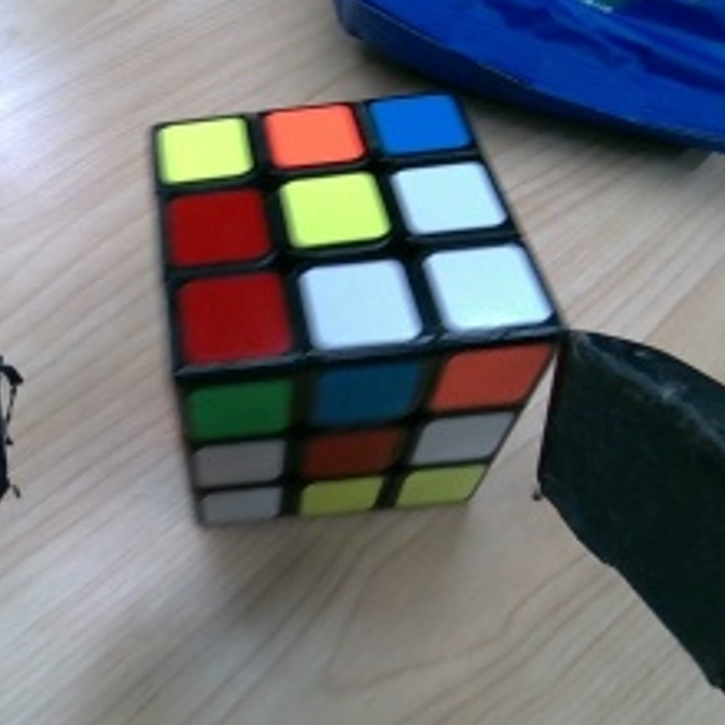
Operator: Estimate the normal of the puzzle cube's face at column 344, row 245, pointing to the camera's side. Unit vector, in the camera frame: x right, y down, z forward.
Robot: x=0.11, y=-0.54, z=-0.83
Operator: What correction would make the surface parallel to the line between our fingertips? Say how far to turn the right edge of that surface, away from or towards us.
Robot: turn it 4 degrees away from us
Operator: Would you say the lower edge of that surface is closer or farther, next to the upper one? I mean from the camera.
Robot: closer
